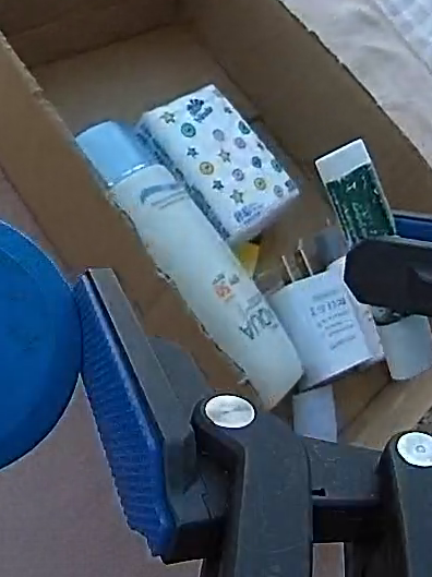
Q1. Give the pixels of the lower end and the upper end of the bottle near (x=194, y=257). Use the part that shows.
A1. (x=290, y=392) and (x=93, y=123)

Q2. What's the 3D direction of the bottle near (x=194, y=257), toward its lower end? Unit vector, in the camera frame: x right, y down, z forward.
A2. (0.60, 0.80, -0.05)

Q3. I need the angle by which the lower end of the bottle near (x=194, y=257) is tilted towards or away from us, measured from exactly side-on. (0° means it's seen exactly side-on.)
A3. 6 degrees towards.

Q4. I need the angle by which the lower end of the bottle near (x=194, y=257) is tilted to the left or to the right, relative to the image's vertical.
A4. 36 degrees right.

